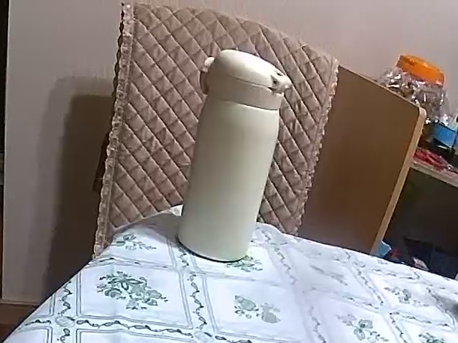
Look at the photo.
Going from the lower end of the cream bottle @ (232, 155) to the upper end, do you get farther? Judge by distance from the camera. no
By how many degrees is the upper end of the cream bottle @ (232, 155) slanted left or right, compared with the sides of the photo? right by 12 deg
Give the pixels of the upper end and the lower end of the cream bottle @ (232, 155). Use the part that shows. (252, 53) and (209, 259)
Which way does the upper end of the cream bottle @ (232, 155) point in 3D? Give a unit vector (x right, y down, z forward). [0.22, -0.93, -0.29]
